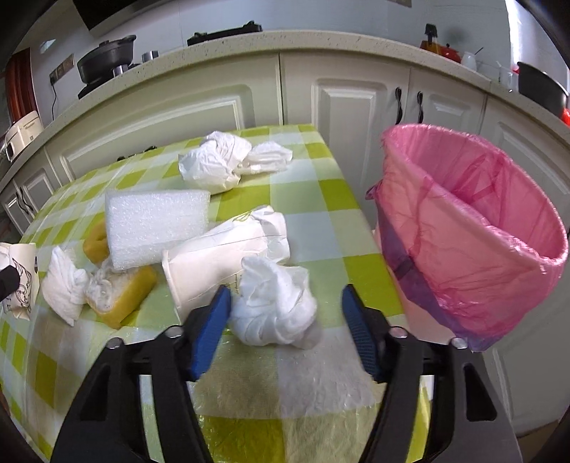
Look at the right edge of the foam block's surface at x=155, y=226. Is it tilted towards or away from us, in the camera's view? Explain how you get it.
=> Normal (right, down, forward): x=0.74, y=0.10, z=-0.67
Result: away
